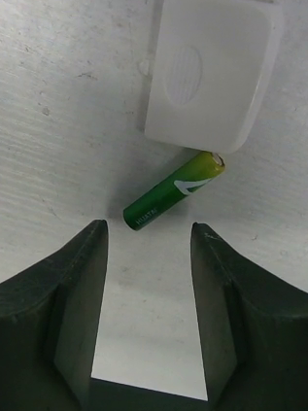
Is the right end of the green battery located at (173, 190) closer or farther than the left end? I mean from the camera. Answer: Closer.
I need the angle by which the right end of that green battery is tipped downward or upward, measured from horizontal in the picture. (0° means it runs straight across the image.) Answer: Up by 36°.
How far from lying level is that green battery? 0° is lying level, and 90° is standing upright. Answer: 0°.
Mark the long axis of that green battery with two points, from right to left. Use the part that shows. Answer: (219, 155) and (127, 224)
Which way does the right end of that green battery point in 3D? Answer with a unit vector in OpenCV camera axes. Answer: [0.71, -0.52, -0.46]
